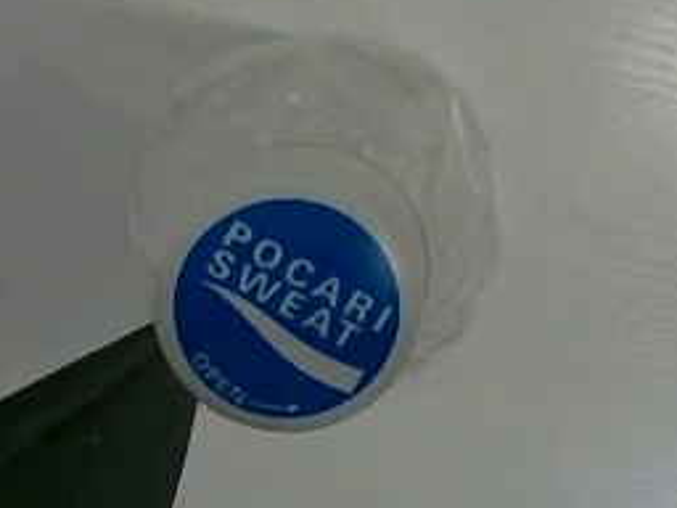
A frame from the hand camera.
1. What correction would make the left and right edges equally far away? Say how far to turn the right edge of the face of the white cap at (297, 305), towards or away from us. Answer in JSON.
{"turn": "away", "degrees": 8}
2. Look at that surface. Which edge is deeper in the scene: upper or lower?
The lower edge.
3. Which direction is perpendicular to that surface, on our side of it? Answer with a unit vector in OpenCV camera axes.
x=-0.10, y=0.13, z=-0.99
